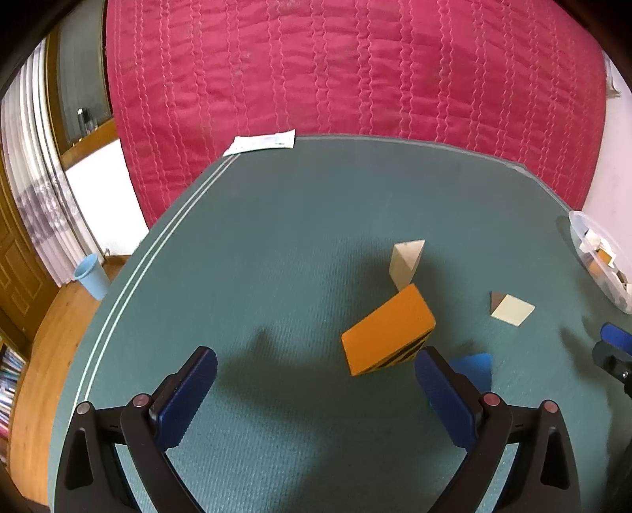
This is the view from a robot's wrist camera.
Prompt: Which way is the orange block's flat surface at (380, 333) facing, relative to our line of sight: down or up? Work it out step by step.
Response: Normal (right, down, forward): (-0.64, -0.45, -0.62)
Result: Up

